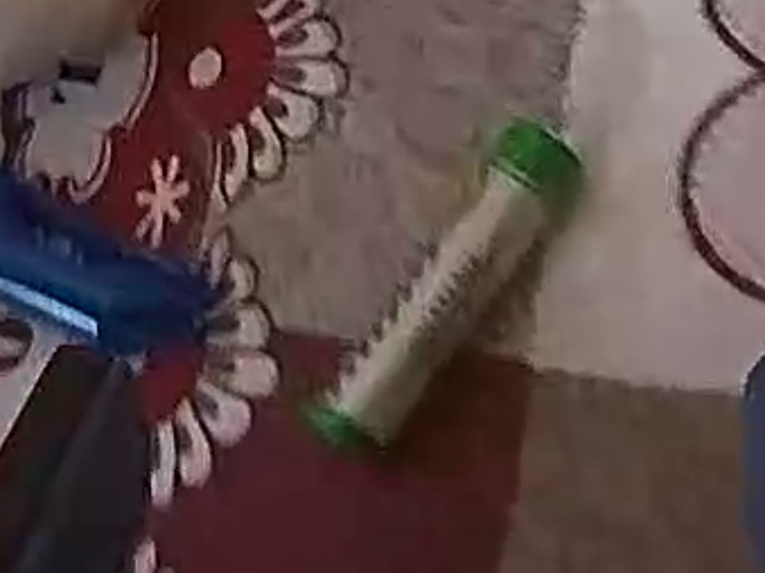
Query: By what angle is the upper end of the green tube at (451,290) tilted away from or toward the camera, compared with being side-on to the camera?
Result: away from the camera by 7 deg
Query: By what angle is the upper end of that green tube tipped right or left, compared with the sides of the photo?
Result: right by 36 deg
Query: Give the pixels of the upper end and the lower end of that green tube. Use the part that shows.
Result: (563,131) and (337,447)
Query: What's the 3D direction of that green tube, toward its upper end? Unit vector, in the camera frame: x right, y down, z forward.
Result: (0.59, -0.81, 0.10)
